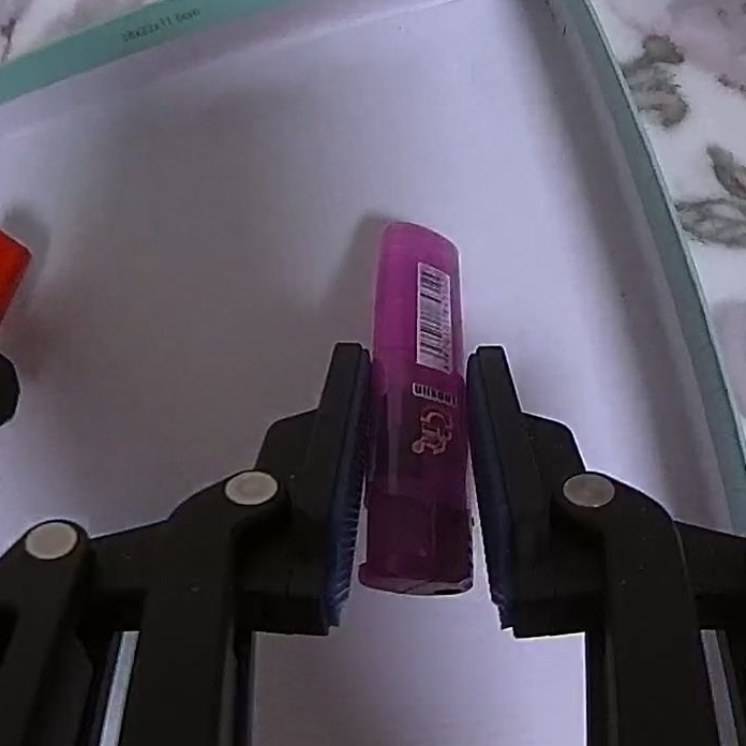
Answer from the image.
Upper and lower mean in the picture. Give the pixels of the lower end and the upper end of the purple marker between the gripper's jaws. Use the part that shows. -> (420, 594) and (415, 222)
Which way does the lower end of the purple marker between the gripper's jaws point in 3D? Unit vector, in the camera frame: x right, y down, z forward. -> [-0.03, 0.85, -0.53]
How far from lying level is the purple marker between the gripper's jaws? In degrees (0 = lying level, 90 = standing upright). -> 22°
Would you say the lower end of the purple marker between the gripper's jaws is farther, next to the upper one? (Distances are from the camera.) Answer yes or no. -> No
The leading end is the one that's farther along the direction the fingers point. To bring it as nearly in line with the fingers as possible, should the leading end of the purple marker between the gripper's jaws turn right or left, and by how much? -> 0°
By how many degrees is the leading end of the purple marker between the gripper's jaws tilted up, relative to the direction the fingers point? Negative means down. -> 28
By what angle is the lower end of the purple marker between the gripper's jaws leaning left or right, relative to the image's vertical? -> Right by 1°
